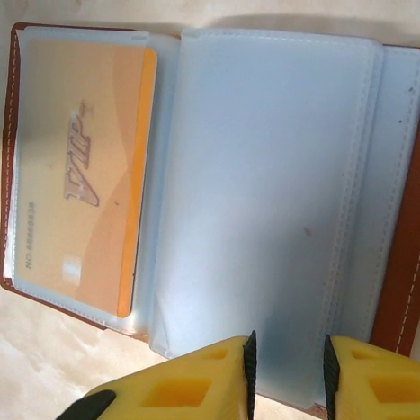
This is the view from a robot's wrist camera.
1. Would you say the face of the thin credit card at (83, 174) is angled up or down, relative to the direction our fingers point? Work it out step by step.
Normal (right, down, forward): x=-0.53, y=0.08, z=-0.84
Fingers: x=0.19, y=-0.41, z=0.89
Result: Up.
